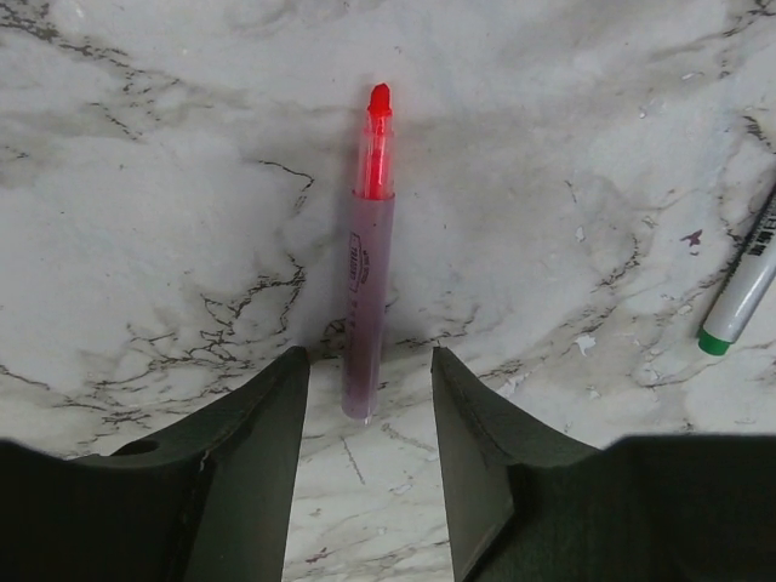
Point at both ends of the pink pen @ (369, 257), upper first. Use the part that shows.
(379, 83) and (359, 422)
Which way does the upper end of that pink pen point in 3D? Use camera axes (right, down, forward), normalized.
(0.07, -0.87, -0.49)
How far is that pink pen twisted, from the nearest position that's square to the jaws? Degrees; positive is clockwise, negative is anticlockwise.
5
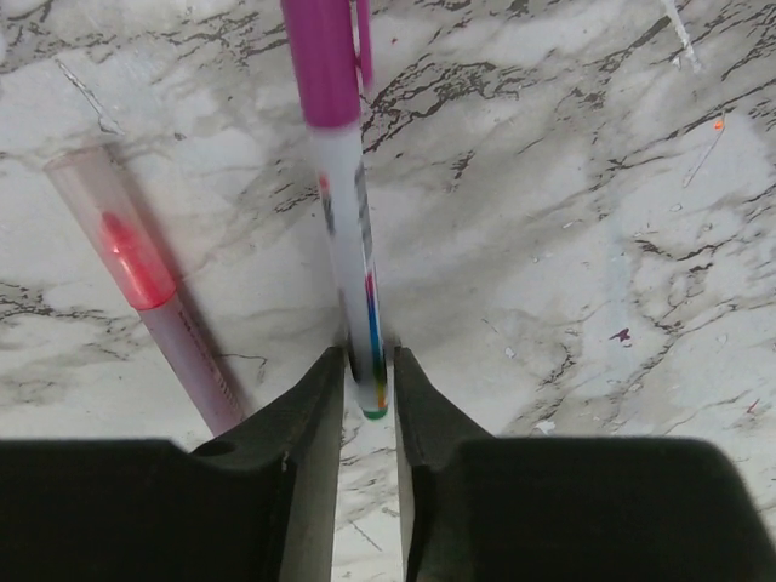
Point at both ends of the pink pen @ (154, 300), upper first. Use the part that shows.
(70, 153) and (229, 429)
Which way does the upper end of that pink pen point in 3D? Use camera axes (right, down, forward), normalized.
(-0.18, -0.81, -0.56)
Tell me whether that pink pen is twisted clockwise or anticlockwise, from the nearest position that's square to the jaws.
anticlockwise
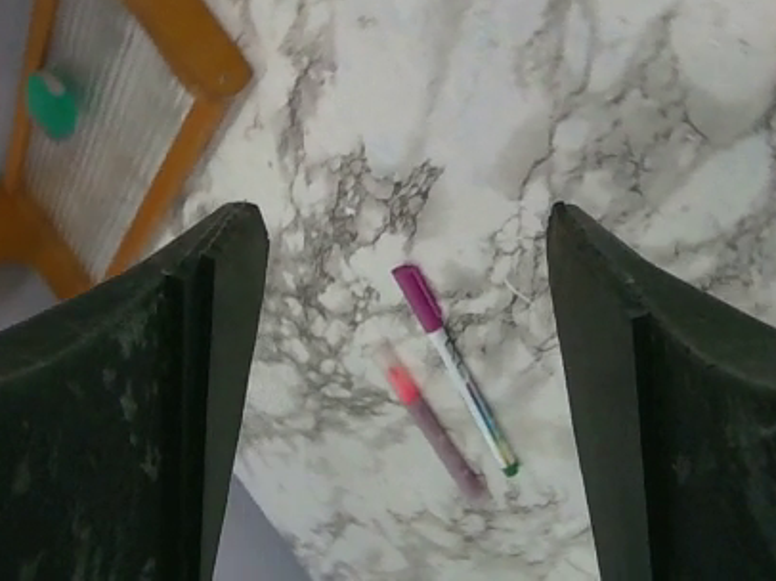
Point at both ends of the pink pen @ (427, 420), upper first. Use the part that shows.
(379, 347) and (478, 499)
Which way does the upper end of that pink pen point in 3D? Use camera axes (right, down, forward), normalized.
(-0.55, -0.83, -0.10)
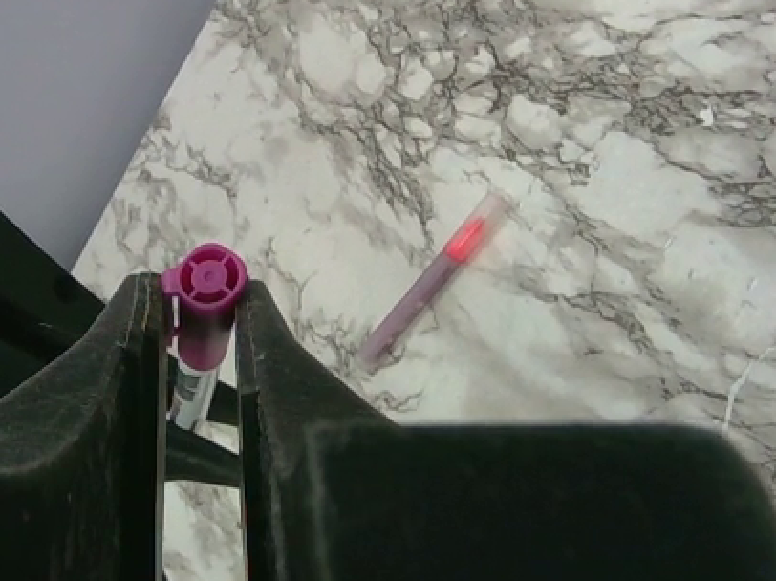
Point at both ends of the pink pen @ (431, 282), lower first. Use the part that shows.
(361, 363) and (503, 198)
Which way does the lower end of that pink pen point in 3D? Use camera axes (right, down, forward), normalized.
(-0.61, 0.74, 0.28)
